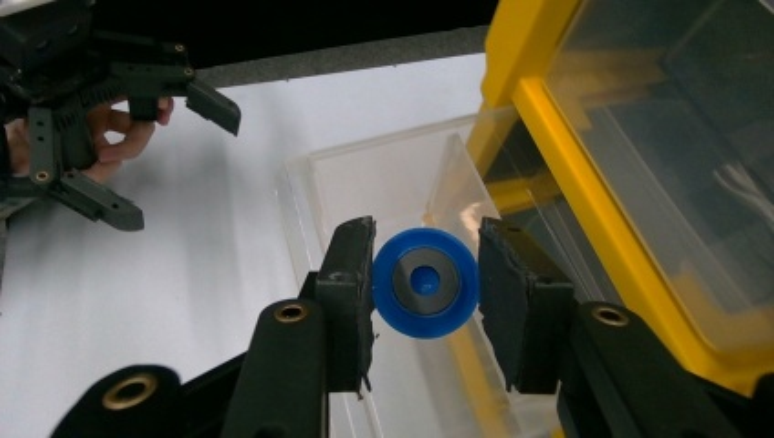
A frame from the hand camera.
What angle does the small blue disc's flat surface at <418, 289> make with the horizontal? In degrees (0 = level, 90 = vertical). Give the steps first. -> Normal (right, down, forward): x=-0.10, y=-0.23, z=-0.97
Up: x=0.10, y=-0.45, z=-0.89
Result: 18 deg.
